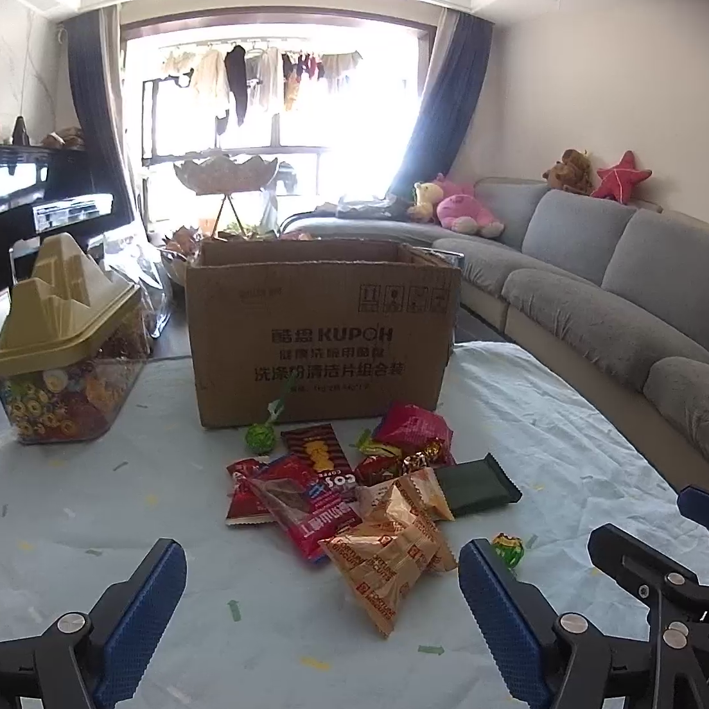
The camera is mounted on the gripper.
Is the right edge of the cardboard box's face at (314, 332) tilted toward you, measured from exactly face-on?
no
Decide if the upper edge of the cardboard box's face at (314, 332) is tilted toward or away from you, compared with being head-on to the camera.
toward me
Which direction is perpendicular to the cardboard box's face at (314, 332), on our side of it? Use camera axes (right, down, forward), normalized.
x=0.24, y=0.43, z=-0.87
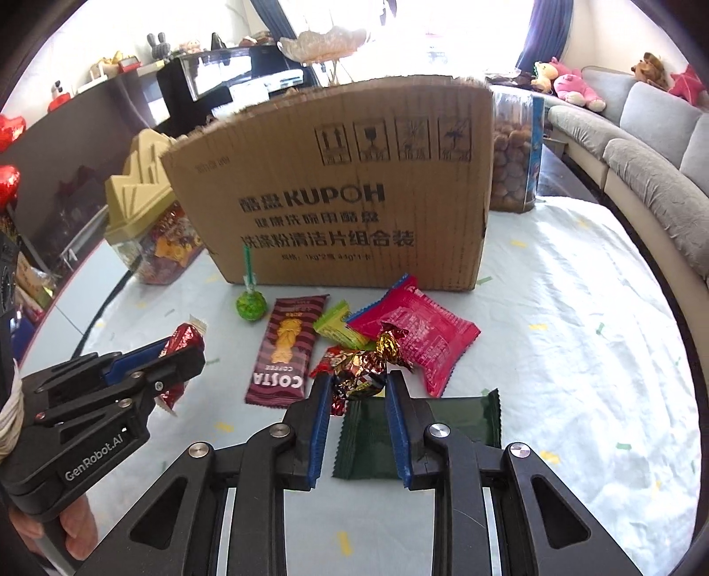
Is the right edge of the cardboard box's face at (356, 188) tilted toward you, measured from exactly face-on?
yes
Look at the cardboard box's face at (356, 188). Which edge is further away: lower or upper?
the lower edge
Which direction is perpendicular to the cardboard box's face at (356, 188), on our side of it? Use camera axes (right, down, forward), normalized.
x=-0.21, y=0.74, z=-0.64
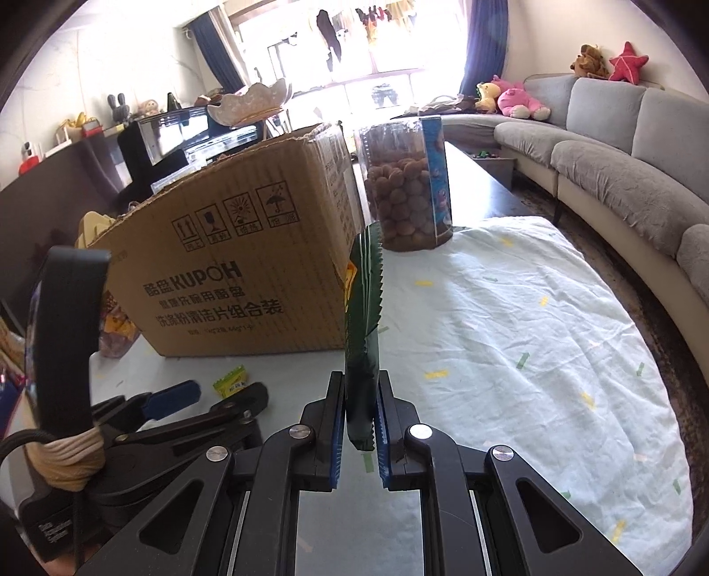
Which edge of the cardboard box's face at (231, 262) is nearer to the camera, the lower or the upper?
the upper edge
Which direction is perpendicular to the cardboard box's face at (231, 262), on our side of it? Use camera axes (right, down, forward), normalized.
x=-0.07, y=0.63, z=-0.77
